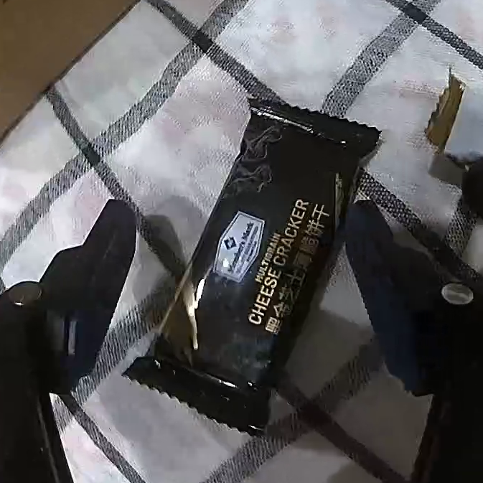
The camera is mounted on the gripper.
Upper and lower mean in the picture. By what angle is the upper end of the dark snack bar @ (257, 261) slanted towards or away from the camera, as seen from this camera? 3 degrees away
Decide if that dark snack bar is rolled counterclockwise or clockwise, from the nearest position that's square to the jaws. clockwise
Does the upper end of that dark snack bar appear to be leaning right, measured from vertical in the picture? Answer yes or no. yes
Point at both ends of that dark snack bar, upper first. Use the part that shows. (312, 106) and (194, 412)
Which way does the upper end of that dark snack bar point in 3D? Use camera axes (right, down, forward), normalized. x=0.36, y=-0.93, z=0.08
